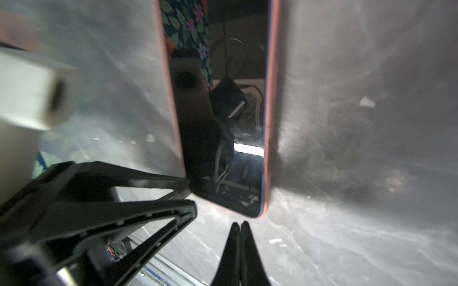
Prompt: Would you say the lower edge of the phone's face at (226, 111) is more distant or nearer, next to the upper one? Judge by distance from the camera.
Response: More distant

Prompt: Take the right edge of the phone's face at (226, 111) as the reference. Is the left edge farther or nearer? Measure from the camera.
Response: Farther

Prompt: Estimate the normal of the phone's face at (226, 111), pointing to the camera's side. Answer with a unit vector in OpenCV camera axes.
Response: [-0.44, 0.31, -0.84]

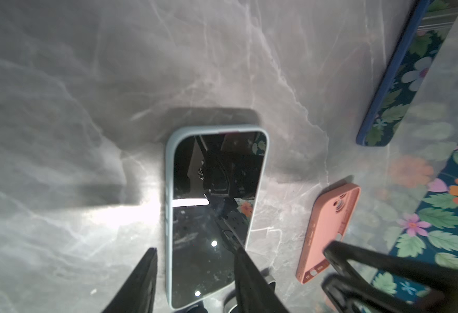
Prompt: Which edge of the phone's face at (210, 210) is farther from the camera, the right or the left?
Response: Right

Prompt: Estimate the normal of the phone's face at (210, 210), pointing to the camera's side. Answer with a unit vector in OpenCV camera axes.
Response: [0.56, 0.38, -0.74]

